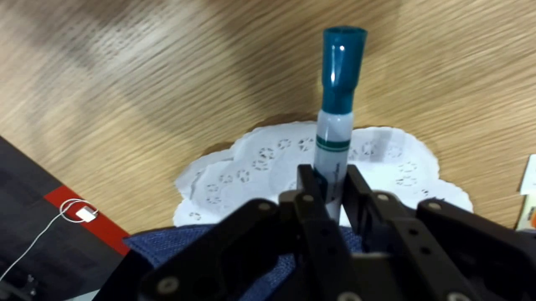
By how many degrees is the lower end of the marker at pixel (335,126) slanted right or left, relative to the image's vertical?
6° left

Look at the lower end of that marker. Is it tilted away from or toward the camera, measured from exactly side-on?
away

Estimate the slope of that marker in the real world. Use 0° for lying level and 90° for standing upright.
7°

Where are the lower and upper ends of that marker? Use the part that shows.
(326,220) and (346,26)

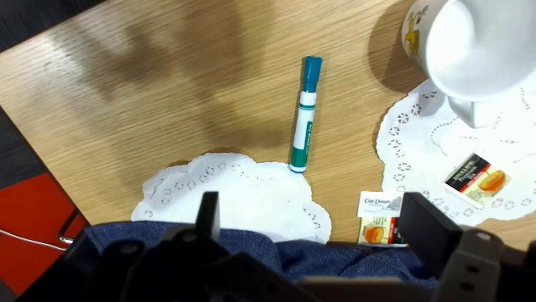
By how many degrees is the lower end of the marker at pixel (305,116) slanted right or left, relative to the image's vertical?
9° left

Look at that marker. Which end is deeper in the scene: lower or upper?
lower

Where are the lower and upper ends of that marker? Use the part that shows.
(296,172) and (314,56)

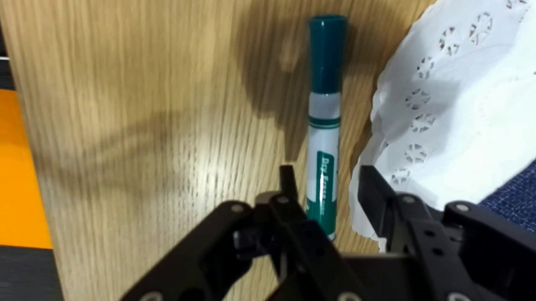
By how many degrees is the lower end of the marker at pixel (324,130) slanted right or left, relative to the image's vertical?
2° left

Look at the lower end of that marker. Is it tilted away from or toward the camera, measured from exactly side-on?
away

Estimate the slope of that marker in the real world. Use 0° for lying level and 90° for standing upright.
4°

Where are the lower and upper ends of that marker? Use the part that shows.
(319,239) and (329,15)

